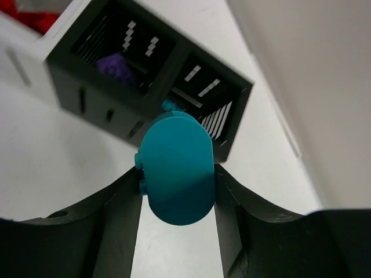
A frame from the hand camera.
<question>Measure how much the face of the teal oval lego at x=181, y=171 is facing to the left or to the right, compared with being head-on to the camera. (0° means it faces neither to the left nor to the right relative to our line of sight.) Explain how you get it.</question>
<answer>Normal (right, down, forward): (0.07, 0.13, -0.99)
Result: Right by 3°.</answer>
